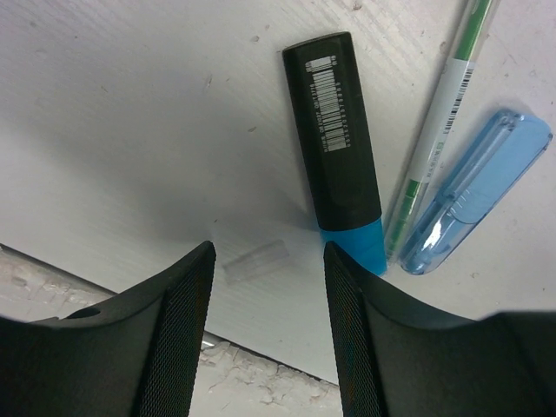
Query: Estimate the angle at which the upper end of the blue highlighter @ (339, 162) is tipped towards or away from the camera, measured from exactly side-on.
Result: 24° towards
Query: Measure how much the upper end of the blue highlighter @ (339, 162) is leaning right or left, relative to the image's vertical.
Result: 12° left
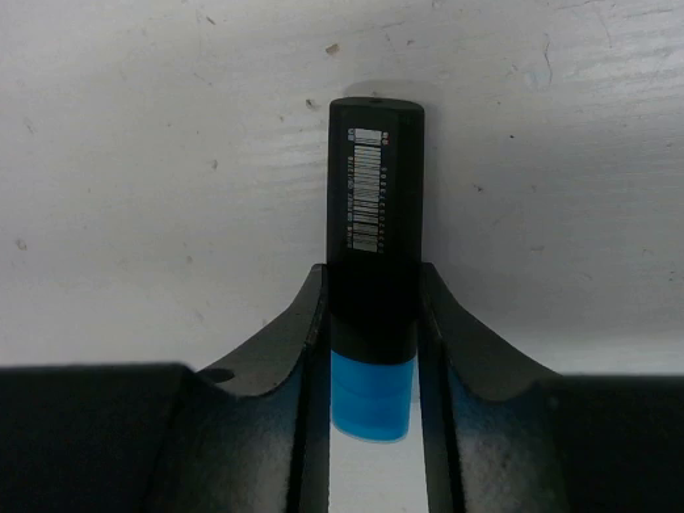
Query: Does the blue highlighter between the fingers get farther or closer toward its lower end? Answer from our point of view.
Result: farther
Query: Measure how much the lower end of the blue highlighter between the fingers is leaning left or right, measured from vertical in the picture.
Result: 1° left
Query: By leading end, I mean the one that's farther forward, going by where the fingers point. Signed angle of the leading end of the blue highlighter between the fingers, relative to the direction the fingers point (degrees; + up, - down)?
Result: 60
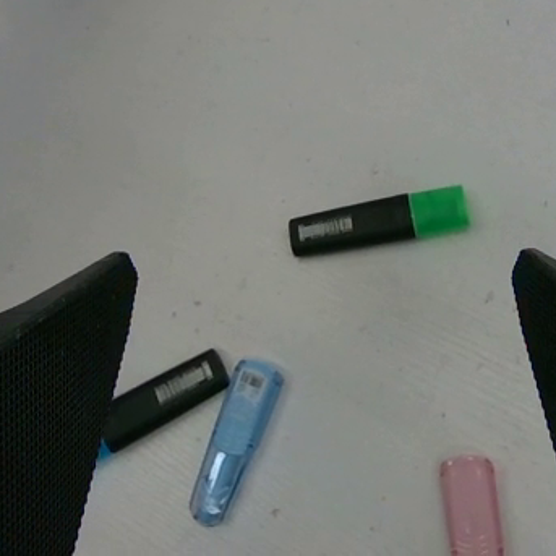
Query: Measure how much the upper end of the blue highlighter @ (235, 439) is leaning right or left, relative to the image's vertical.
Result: 21° right
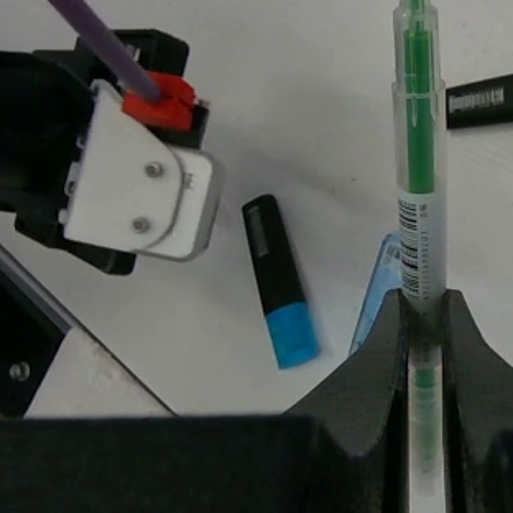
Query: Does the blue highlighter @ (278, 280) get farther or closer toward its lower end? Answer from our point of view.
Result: closer
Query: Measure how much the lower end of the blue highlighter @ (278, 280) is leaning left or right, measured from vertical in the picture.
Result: 14° right
